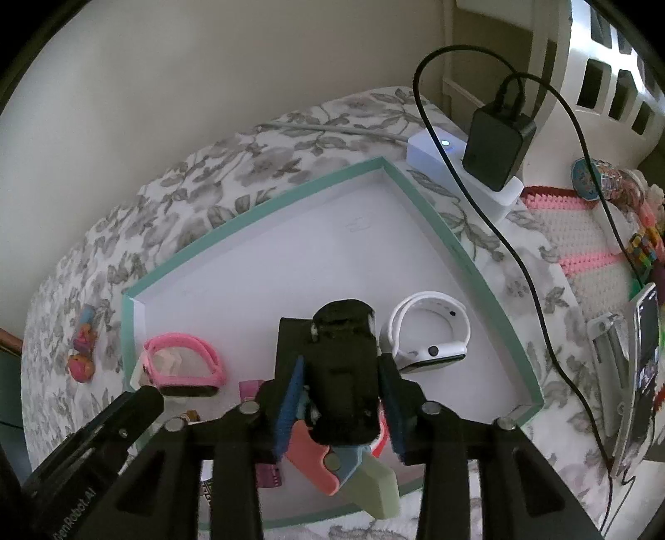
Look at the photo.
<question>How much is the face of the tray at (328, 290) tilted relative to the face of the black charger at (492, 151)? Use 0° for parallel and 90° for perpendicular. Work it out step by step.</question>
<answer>Normal (right, down, forward): [-0.18, -0.44, -0.88]
Other normal: [-0.73, 0.67, -0.16]
Result: 89°</answer>
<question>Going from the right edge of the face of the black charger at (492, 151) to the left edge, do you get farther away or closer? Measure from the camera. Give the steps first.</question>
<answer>Normal (right, down, forward): [-0.73, 0.67, -0.16]
Result: farther away</answer>
